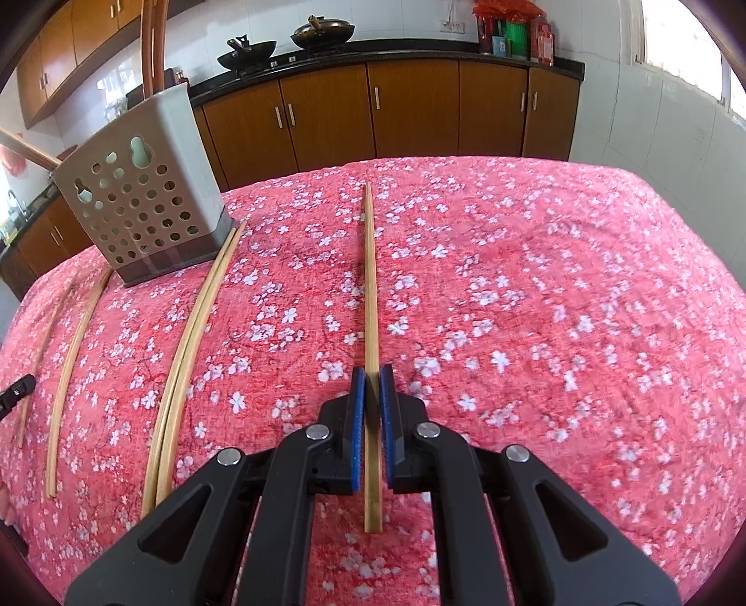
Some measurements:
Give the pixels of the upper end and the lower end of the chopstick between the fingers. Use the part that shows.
[369, 182] and [373, 532]

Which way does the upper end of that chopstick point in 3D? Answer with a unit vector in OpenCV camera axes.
[-0.01, -0.75, 0.66]

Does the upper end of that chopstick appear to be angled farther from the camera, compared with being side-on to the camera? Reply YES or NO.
YES

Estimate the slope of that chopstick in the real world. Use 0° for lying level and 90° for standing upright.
0 deg.

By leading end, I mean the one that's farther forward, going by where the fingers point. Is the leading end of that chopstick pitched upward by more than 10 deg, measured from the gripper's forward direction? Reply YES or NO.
YES

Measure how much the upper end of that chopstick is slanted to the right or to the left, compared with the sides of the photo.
Left by 1 deg.

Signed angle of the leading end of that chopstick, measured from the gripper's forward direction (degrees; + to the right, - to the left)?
-1

